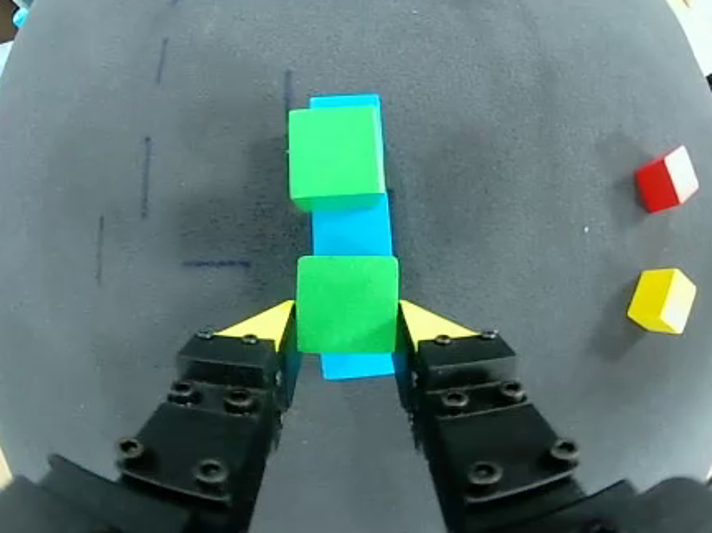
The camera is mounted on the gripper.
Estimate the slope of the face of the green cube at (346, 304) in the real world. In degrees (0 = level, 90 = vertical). 2 degrees
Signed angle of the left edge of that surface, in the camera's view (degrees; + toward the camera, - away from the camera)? -3
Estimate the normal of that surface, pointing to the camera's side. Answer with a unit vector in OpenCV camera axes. (-0.02, 0.03, -1.00)
